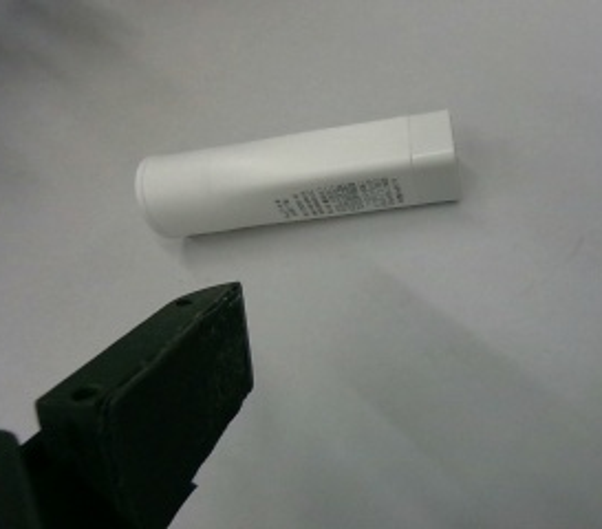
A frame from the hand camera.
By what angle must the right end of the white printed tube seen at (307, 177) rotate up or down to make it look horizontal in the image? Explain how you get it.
Ends: right (455, 155); left (139, 204)
Result: turn it down by 9 degrees
